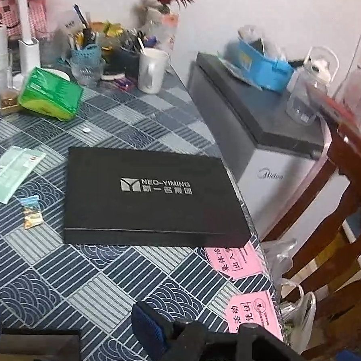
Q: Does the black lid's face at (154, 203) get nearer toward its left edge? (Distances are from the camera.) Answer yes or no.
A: Yes.
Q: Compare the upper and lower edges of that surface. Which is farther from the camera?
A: The upper edge.
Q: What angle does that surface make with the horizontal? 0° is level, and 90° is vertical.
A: 1 degree.
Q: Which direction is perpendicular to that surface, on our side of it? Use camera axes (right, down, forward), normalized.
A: (0.28, -0.70, -0.66)
